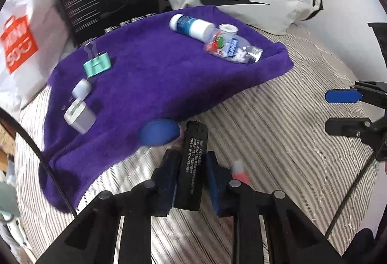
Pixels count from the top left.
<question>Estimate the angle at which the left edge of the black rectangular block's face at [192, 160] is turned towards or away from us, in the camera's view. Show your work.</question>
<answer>Normal (right, down, forward): x=0.17, y=-0.42, z=-0.89
Result: 10° towards</answer>
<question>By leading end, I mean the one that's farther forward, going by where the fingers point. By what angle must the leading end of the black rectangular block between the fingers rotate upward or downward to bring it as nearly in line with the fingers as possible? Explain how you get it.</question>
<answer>Ends: upper [198, 121]; lower [186, 210]
Axis, lower to upper (right, down, forward): x=0.13, y=-0.89, z=0.44
Fingers: x=-0.03, y=-0.36, z=0.93
Result: turn it 43° down</answer>
